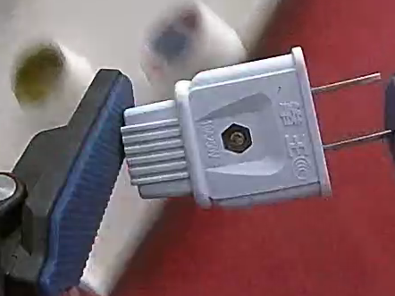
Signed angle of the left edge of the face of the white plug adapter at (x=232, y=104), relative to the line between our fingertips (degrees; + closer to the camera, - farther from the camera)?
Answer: -5
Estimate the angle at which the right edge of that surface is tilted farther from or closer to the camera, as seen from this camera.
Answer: closer by 8 deg
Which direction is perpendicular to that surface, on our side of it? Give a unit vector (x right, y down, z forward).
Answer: (-0.19, 0.11, -0.97)
